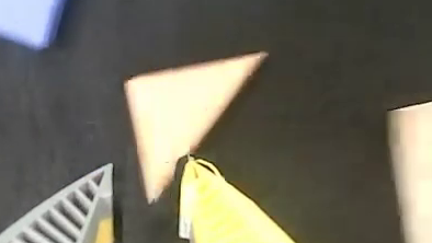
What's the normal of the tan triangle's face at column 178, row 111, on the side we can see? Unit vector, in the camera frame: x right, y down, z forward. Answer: x=0.06, y=0.20, z=-0.98
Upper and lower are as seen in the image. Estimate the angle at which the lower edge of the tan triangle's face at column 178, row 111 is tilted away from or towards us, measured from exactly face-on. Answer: 10 degrees away
